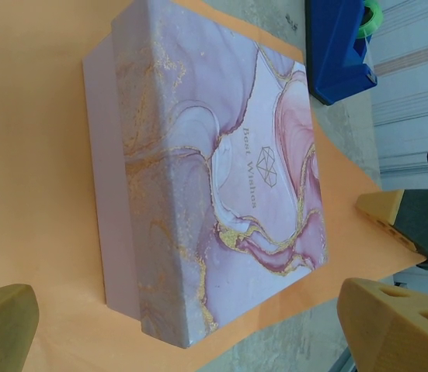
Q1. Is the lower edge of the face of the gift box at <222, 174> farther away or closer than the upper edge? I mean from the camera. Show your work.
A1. Normal (right, down, forward): [0.75, -0.09, -0.66]
Result: Closer.

